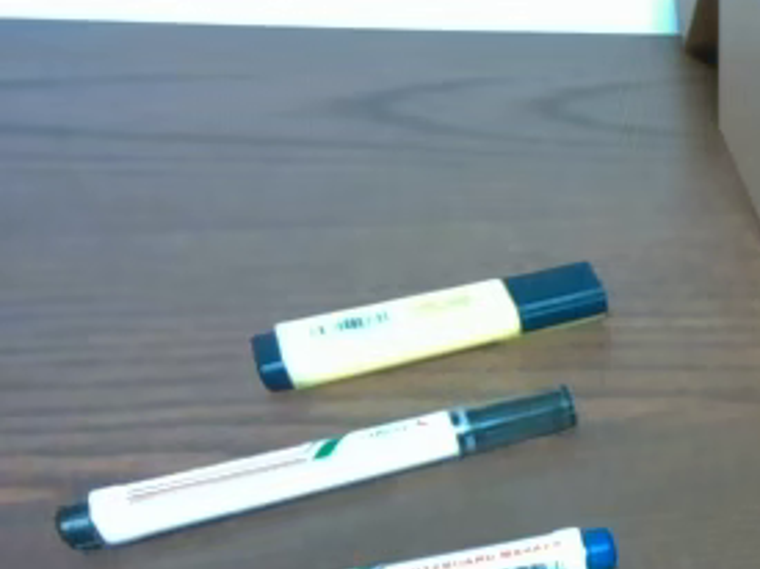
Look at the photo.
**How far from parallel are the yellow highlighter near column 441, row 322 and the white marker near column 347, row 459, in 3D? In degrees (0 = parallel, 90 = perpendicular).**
2°.

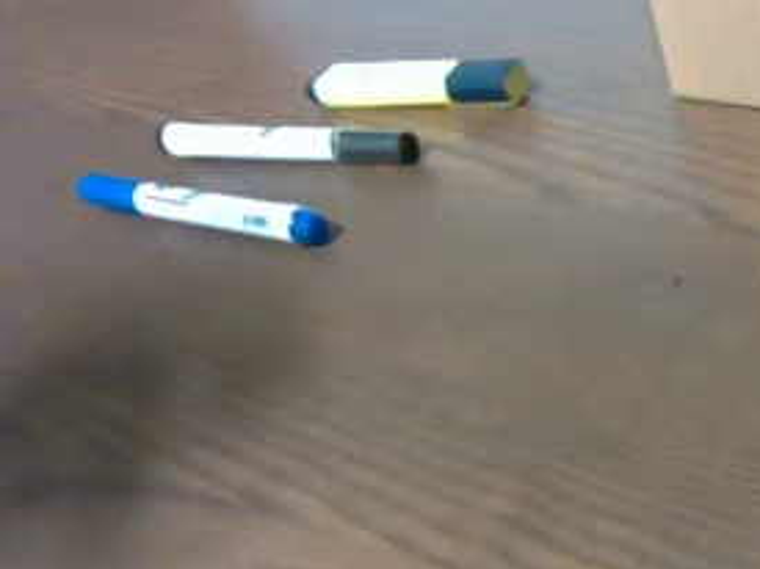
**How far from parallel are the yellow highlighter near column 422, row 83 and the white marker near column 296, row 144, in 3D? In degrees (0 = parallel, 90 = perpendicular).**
2°.

